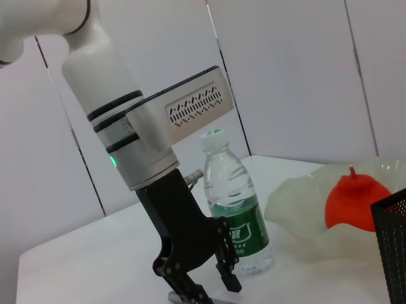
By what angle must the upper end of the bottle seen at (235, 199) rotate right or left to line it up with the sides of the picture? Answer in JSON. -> {"turn": "right", "degrees": 21}
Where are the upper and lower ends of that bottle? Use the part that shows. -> (209, 131) and (262, 271)
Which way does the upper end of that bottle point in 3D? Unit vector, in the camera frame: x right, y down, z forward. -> x=-0.36, y=-0.93, z=-0.06
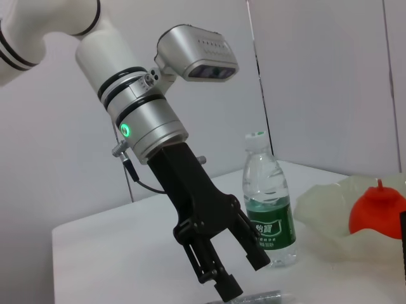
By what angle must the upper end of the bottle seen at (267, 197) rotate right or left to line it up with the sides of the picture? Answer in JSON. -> {"turn": "right", "degrees": 14}
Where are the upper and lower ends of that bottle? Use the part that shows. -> (251, 133) and (283, 266)
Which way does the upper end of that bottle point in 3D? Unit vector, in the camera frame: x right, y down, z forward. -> x=-0.24, y=-0.97, z=-0.05
